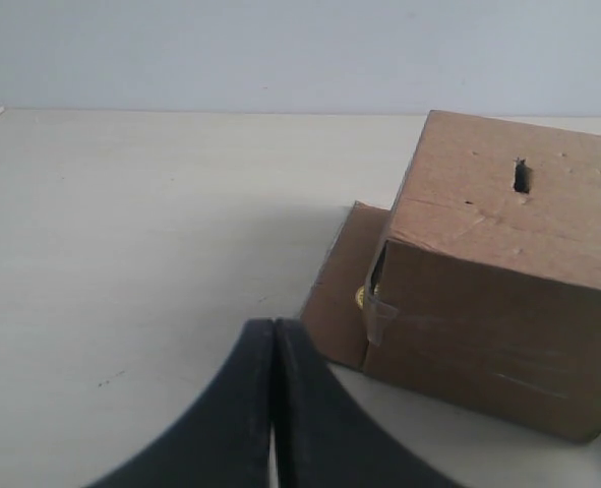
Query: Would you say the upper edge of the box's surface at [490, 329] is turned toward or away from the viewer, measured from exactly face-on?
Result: Toward
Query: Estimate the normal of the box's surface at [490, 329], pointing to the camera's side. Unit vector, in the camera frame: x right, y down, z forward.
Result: (-0.32, 0.55, -0.77)
